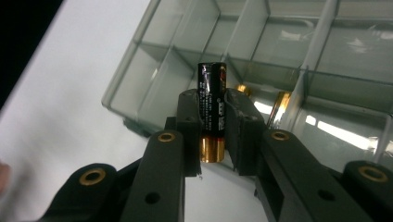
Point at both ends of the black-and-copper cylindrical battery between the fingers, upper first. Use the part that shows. column 212, row 62 and column 215, row 162
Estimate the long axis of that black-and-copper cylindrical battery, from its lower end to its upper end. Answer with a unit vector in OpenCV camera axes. x=-0.06, y=-0.95, z=-0.31
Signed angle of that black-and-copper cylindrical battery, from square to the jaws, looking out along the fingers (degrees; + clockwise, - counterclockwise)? -4
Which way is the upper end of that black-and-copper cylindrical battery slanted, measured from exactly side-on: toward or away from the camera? Toward.
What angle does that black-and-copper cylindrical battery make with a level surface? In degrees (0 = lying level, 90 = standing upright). 34°.
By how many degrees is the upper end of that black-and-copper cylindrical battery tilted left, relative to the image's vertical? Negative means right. 2
